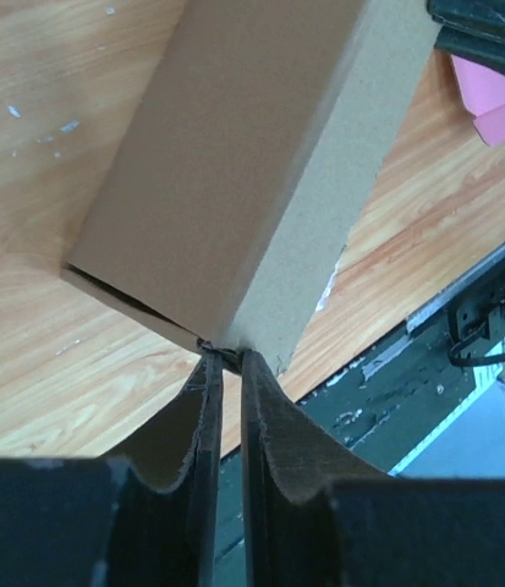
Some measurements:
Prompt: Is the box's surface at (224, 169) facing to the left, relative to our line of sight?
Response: Yes

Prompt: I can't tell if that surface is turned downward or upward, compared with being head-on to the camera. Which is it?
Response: Upward

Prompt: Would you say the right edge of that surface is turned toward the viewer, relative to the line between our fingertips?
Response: Yes

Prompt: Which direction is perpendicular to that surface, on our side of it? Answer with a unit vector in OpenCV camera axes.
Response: [-0.64, -0.33, -0.69]

